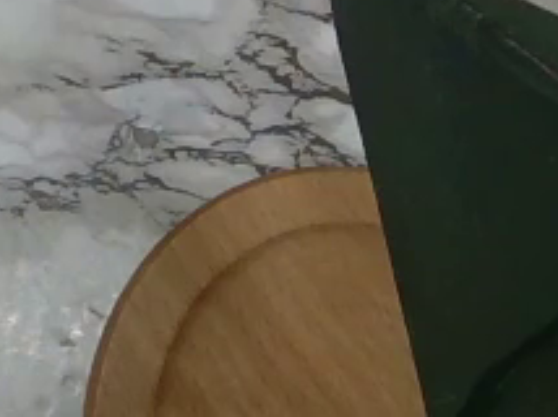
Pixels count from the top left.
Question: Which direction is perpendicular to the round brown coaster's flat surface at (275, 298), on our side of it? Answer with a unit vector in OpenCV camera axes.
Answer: [0.19, -0.12, -0.97]

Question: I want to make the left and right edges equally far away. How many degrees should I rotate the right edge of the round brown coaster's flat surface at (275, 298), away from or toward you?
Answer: turn it 11° toward me

